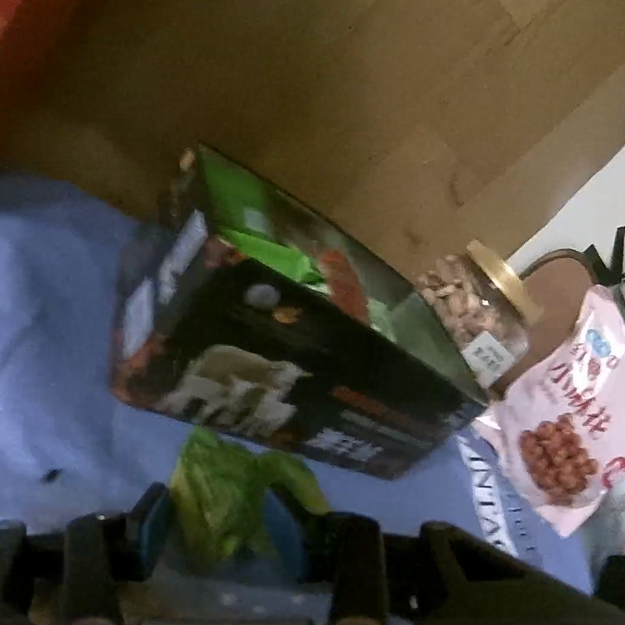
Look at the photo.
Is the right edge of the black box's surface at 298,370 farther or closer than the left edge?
farther

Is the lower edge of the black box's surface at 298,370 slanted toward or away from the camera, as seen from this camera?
away

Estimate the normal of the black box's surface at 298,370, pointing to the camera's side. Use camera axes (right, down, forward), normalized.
(0.27, 0.62, -0.74)

